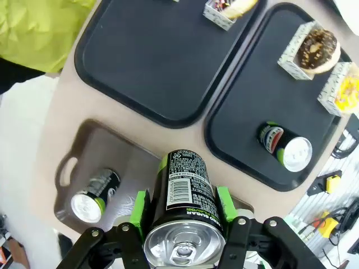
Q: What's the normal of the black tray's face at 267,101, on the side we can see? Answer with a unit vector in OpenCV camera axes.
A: [0.00, 0.26, -0.97]
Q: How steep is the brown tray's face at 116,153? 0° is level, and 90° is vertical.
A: 0°
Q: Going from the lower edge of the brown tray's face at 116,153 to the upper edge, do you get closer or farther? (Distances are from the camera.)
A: closer
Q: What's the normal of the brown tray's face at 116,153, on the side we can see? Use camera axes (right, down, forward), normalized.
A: [0.00, 0.26, -0.97]
